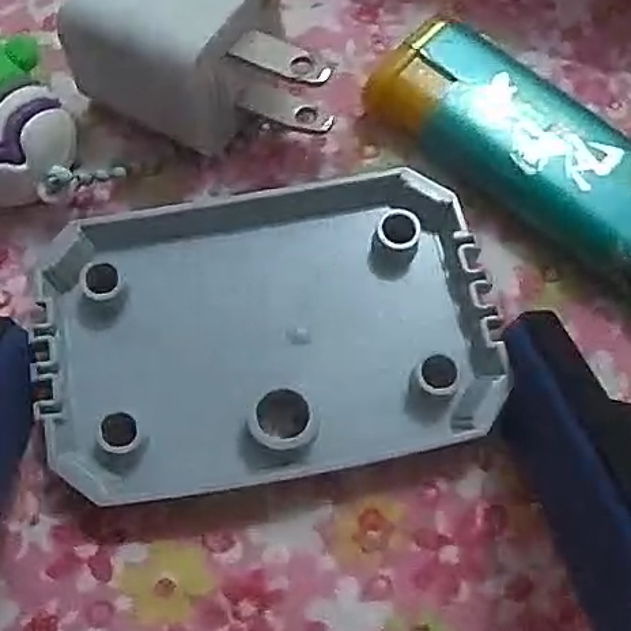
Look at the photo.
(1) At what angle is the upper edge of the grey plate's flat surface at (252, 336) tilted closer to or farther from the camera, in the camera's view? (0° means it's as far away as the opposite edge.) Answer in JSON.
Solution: {"direction": "farther", "degrees": 20}
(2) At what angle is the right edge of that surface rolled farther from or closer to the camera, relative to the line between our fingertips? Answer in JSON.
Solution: {"direction": "closer", "degrees": 3}
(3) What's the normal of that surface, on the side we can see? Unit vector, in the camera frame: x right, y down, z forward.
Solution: [0.00, -0.37, -0.93]
